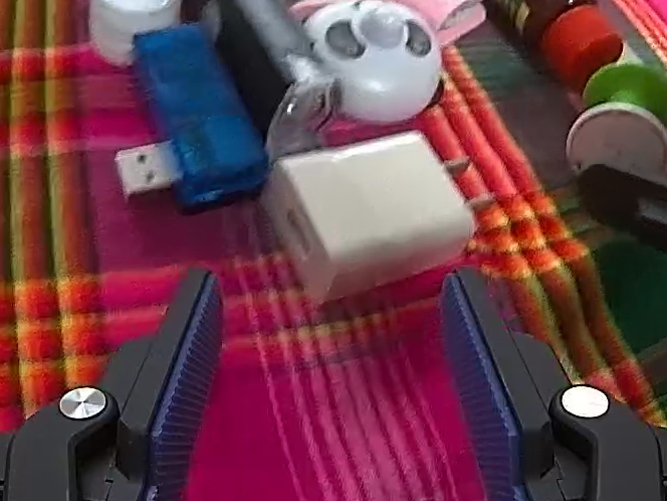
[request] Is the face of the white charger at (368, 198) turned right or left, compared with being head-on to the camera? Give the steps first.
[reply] Normal (right, down, forward): x=0.26, y=-0.49, z=-0.83
Result: right
